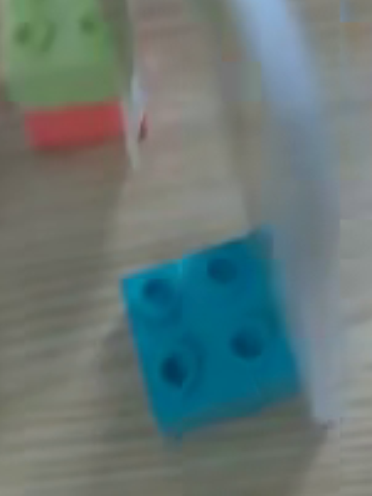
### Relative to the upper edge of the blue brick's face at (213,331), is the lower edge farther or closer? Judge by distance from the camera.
Closer

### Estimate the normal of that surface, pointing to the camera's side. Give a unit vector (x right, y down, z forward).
(-0.12, -0.26, -0.96)

